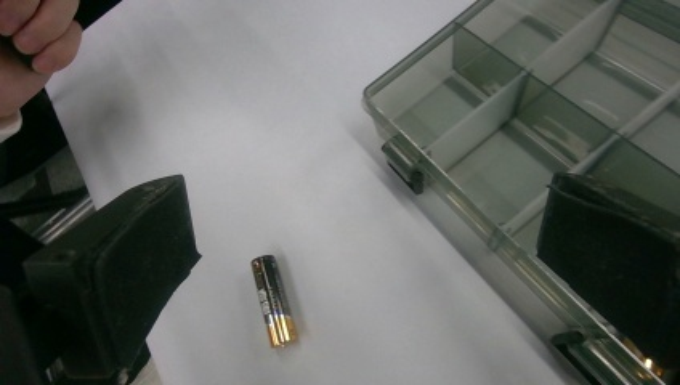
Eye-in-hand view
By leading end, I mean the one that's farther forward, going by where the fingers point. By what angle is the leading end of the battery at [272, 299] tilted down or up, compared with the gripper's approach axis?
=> up by 48°
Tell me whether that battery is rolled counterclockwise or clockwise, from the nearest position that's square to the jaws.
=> counterclockwise
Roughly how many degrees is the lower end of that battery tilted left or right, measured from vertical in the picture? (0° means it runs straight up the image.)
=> right by 15°
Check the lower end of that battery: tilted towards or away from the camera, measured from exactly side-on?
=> towards
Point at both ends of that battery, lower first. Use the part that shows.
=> [284, 345] and [261, 256]
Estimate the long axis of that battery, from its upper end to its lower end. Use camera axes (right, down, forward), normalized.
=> x=0.33, y=0.86, z=-0.39
